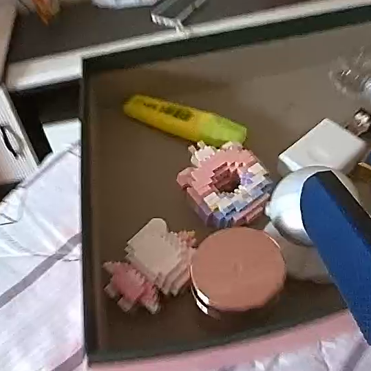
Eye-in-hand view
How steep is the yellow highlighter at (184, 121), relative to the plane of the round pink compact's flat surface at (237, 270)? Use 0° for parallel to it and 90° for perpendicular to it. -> 7°
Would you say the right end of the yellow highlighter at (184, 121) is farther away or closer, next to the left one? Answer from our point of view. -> Closer
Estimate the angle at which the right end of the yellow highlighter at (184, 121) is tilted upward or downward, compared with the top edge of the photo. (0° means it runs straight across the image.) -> 16° down
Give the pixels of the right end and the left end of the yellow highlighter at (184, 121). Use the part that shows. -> (245, 138) and (124, 103)
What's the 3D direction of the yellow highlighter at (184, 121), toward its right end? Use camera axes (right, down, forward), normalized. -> (0.84, 0.33, -0.42)
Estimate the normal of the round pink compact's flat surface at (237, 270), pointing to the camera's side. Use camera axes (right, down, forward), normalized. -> (-0.04, -0.57, -0.82)
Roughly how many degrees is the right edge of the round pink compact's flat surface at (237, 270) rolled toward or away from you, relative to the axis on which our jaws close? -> 9° toward
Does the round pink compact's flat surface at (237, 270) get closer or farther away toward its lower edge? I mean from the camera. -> Closer
